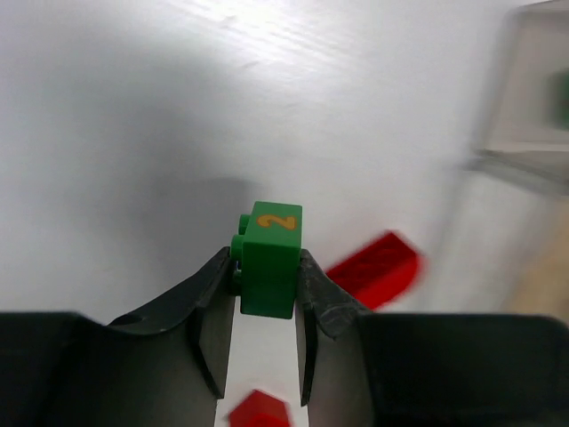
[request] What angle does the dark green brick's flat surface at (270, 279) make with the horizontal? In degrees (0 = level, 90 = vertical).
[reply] 15 degrees
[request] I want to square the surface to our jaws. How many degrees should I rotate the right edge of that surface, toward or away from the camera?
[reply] Turn it 2 degrees away from the camera
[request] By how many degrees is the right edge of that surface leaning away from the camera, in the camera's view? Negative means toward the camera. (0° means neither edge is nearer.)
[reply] -5
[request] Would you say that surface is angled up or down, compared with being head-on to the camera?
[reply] Down
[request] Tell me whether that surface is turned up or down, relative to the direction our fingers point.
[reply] Up
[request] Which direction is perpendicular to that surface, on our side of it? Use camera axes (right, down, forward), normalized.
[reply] [-0.03, 0.33, -0.94]
